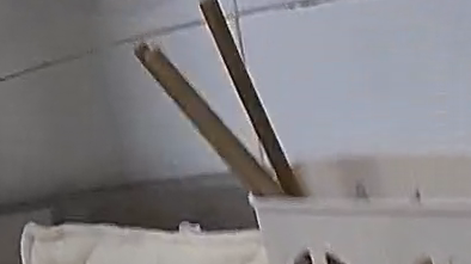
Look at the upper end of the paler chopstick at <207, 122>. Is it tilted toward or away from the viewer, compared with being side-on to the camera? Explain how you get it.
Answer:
Ends: upper <140, 42>; lower <275, 201>
Axis, lower to upper (right, down, forward): x=-0.62, y=-0.73, z=-0.28
Result: toward the viewer
